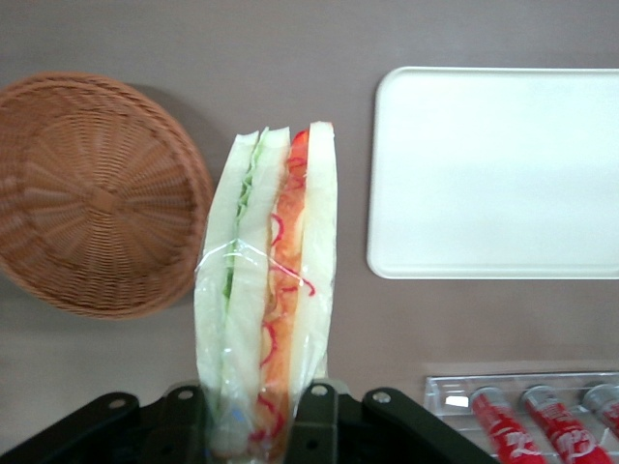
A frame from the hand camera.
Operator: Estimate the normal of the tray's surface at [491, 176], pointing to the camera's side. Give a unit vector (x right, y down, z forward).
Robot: x=0.00, y=0.30, z=-0.95
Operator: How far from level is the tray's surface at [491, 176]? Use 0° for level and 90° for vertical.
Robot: 0°.
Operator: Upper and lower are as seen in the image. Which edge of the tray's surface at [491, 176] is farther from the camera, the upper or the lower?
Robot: Lower.
